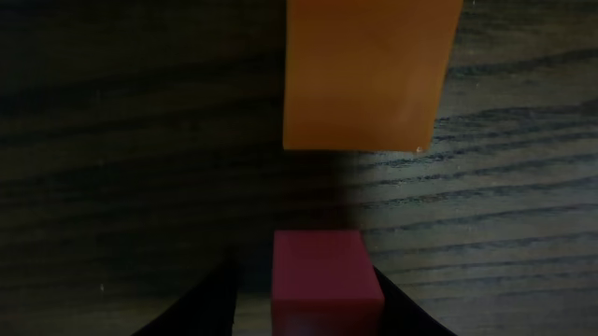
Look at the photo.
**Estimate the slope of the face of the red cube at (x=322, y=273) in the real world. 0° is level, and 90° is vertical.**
88°

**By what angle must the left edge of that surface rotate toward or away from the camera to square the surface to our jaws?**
turn it 1° toward the camera

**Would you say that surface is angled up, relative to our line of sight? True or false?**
true

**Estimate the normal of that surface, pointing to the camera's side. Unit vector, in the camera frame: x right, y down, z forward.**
[0.01, -0.90, -0.44]

